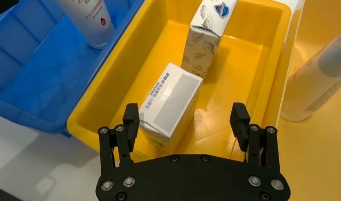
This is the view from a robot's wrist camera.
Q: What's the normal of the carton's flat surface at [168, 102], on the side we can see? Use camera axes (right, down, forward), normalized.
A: x=0.00, y=-0.37, z=-0.93
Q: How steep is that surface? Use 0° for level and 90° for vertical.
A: 6°
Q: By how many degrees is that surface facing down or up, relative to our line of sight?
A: up by 21°
